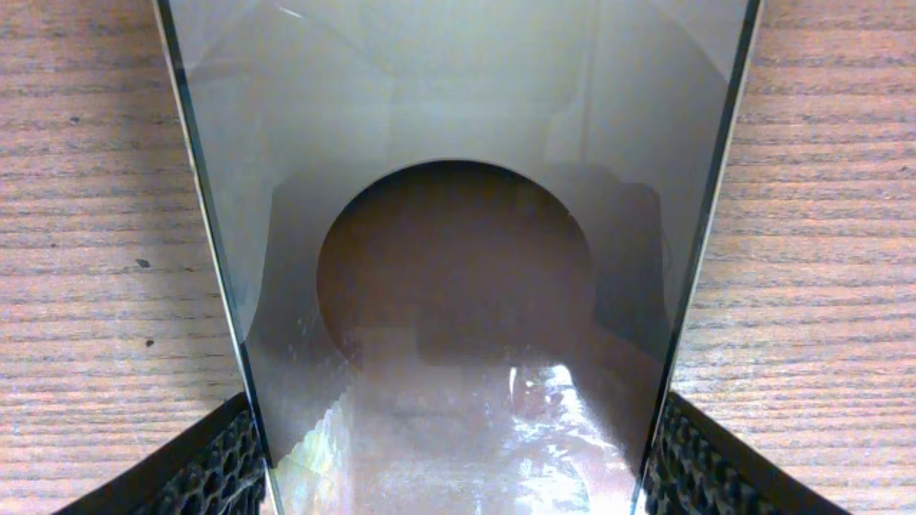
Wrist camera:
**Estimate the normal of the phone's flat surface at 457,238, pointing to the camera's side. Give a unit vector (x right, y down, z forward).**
(0.01, 0.38, -0.92)

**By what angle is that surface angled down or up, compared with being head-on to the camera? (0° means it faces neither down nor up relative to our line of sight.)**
down by 20 deg

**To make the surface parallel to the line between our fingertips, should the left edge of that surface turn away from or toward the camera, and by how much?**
turn it away from the camera by 1 deg

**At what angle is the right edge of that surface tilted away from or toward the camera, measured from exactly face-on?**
0 deg

